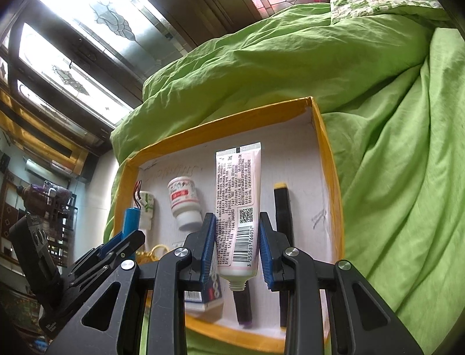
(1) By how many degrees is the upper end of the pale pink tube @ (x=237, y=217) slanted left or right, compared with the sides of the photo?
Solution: Right by 1 deg.
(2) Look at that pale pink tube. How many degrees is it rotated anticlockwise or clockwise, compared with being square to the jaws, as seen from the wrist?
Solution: Clockwise by 1 deg.
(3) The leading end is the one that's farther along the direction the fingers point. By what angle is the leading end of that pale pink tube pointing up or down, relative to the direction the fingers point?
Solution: Up by 55 deg.
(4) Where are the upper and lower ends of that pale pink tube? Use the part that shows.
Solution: (x=238, y=141) and (x=236, y=291)
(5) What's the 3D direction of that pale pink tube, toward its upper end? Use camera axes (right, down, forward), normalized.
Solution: x=0.02, y=-0.94, z=0.33
